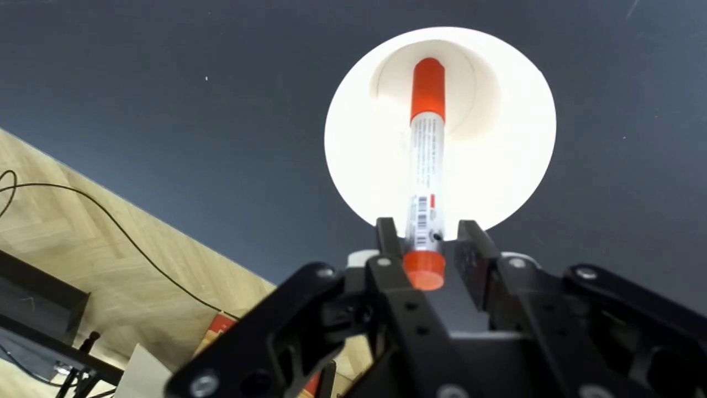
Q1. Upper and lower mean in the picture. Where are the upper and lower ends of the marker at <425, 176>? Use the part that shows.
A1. <427, 58> and <423, 290>

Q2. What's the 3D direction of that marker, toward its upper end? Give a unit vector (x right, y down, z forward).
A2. [0.11, -0.84, 0.54]

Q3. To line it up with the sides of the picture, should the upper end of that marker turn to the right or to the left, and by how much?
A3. Turn it 1° left.

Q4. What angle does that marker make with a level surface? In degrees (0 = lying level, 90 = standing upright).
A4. 60°.

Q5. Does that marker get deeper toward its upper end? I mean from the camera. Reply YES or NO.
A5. YES

